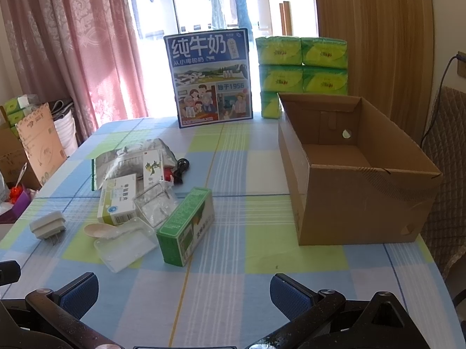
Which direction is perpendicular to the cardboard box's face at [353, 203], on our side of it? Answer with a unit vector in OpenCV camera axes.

x=-0.06, y=0.53, z=-0.85

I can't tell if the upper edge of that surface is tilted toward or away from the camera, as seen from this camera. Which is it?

toward

